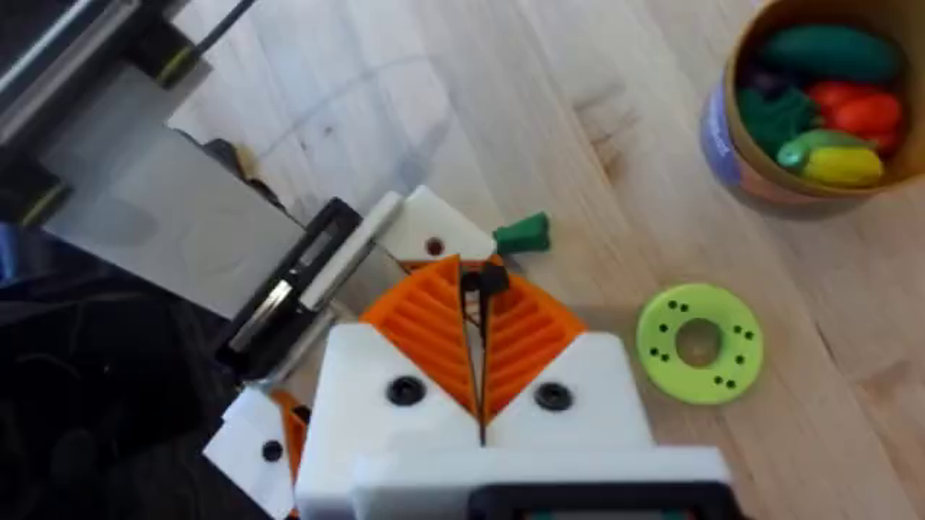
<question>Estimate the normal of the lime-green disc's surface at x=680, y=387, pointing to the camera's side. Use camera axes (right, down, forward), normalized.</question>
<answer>[-0.15, -0.08, -0.99]</answer>
